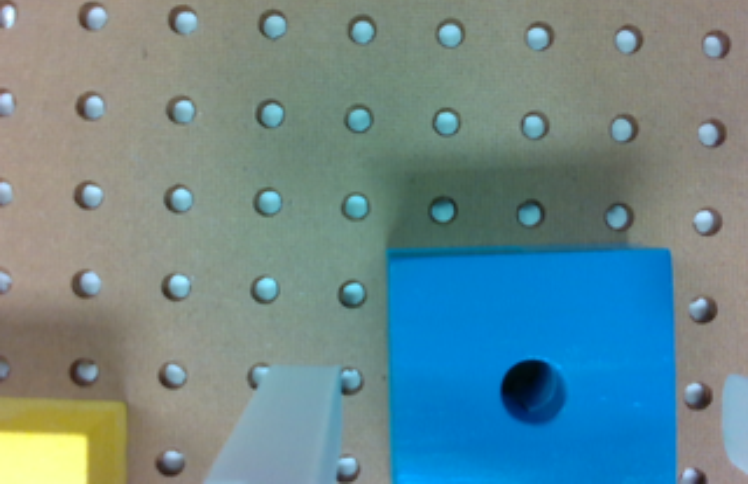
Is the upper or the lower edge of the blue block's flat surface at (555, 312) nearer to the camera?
the upper edge
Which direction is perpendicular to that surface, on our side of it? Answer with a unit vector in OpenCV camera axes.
(0.00, 0.09, -1.00)
